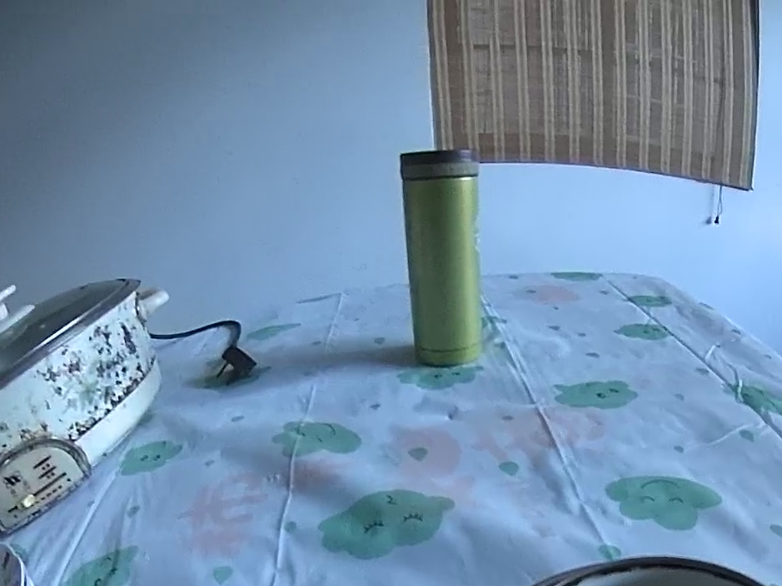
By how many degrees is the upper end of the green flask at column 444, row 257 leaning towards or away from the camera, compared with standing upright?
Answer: away by 1°
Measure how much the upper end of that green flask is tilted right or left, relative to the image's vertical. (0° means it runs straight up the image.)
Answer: left by 2°
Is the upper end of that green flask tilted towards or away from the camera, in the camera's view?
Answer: towards
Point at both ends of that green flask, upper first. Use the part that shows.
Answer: column 441, row 149 and column 448, row 366
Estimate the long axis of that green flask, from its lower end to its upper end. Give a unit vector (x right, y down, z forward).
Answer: x=-0.10, y=-0.96, z=-0.26
